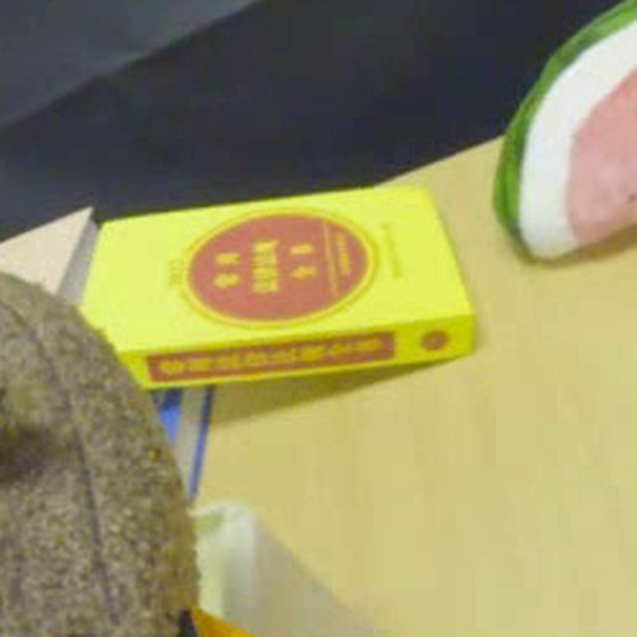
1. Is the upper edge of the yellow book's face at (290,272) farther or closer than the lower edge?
farther
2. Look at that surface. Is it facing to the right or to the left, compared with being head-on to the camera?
left
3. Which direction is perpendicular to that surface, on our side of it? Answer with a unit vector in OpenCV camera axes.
[-0.08, -0.70, -0.71]
